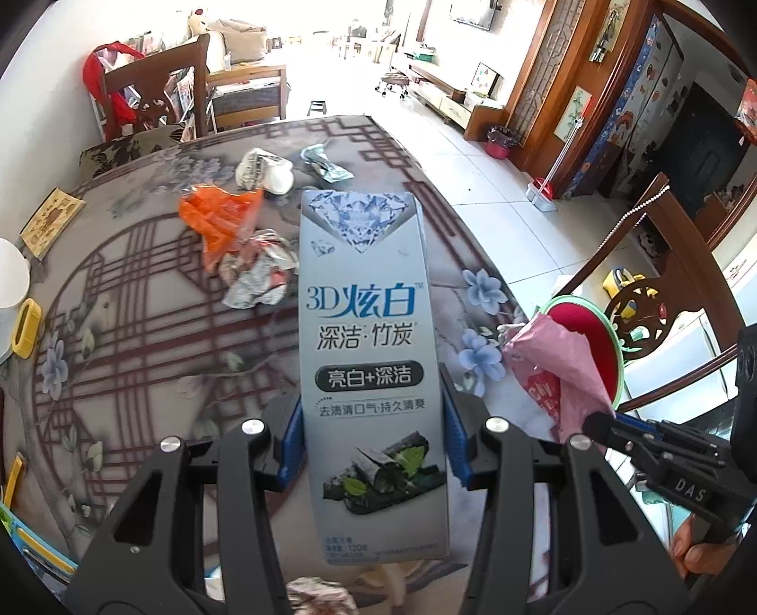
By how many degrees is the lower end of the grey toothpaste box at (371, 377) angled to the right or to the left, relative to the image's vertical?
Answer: 2° to the right.
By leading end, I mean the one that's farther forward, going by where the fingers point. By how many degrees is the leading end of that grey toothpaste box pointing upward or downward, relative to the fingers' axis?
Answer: 57° upward.
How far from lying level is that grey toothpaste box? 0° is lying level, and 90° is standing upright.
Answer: 15°.
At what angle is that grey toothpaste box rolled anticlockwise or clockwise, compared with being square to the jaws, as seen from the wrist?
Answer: 2° anticlockwise.
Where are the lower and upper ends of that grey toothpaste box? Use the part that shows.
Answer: (378, 564) and (367, 186)
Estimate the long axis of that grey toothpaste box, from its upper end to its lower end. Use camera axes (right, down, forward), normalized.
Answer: (0.03, 0.96, -0.27)
